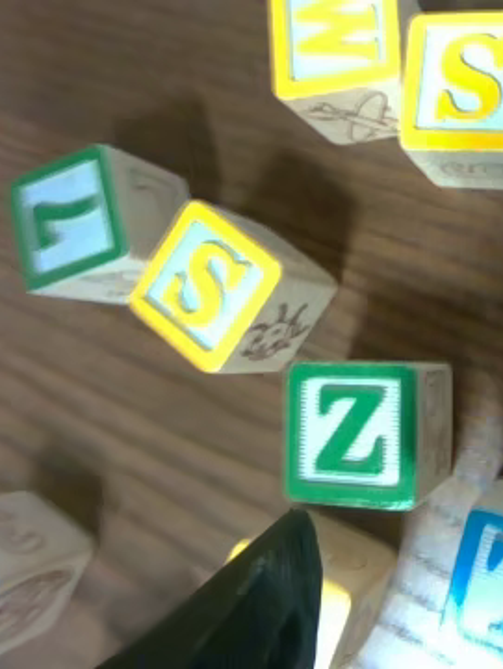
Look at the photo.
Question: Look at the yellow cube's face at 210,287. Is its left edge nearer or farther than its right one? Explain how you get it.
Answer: Normal (right, down, forward): (-0.54, -0.04, -0.84)
Result: Farther

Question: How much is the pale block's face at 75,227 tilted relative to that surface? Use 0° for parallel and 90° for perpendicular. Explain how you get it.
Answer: Normal (right, down, forward): (-0.53, -0.05, -0.84)
Other normal: (-0.54, -0.04, -0.84)
Result: 1 deg

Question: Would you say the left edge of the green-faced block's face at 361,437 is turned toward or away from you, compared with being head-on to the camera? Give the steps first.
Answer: Normal (right, down, forward): (-0.54, -0.05, -0.84)
Result: Away

